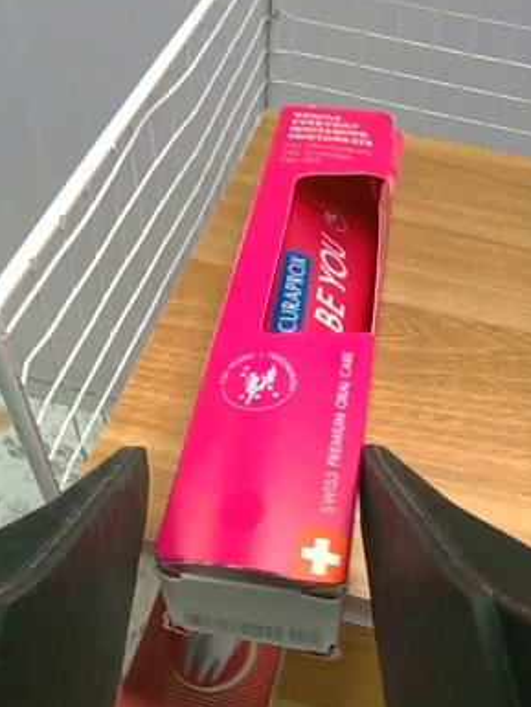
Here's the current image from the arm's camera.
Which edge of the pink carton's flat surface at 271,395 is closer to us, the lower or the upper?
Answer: The lower edge
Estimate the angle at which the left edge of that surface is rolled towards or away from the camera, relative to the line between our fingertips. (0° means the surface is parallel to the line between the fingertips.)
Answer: Away from the camera by 4 deg
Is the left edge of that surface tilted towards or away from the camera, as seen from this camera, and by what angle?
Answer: Away from the camera by 5 deg
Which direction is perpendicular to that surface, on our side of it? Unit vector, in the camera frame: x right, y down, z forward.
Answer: x=-0.07, y=-0.69, z=-0.72
